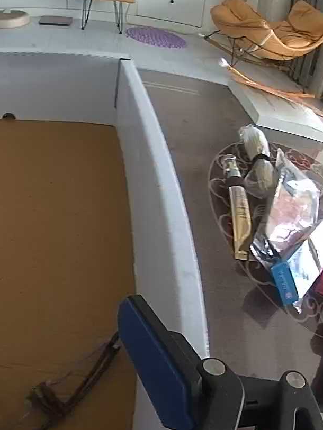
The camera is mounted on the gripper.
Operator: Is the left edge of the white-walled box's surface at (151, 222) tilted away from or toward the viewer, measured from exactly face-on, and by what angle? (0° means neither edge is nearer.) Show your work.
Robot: Normal (right, down, forward): [-0.96, -0.04, -0.28]
Result: 75° away from the viewer.
